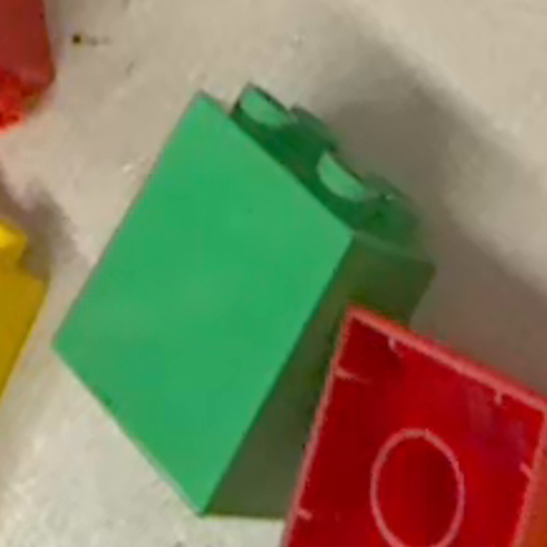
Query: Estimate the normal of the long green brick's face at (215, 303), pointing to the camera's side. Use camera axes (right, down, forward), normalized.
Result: (-0.43, -0.11, -0.89)
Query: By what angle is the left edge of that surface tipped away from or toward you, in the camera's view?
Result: 27 degrees away.
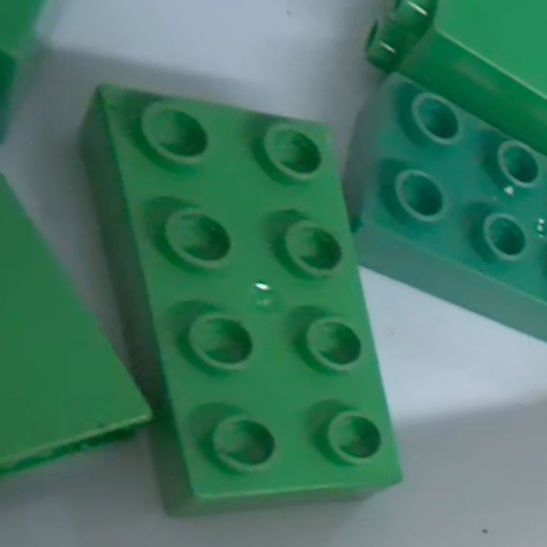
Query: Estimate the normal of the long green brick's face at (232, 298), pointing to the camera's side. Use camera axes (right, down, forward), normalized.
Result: (0.23, -0.33, -0.92)
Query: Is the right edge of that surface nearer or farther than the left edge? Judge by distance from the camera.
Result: Farther.
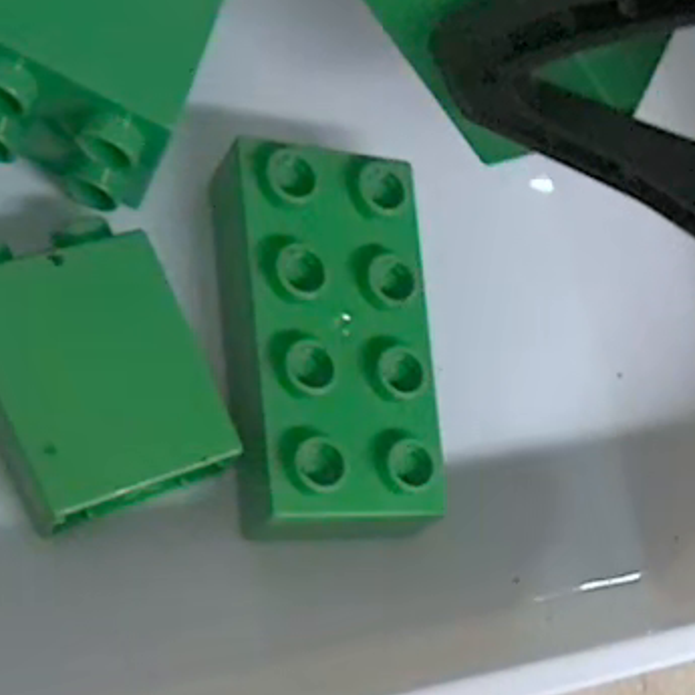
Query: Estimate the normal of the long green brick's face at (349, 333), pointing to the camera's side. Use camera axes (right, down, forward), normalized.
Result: (0.31, -0.33, -0.89)
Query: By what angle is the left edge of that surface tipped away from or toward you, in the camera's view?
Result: 19 degrees toward.
